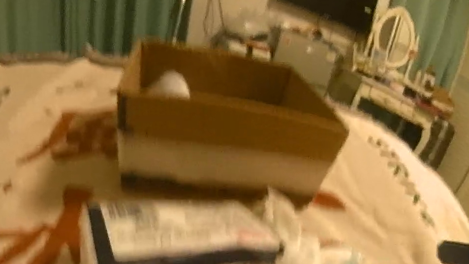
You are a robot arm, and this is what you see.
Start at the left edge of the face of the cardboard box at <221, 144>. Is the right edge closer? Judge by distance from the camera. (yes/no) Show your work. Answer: Normal (right, down, forward): x=0.21, y=0.48, z=-0.85
Result: no
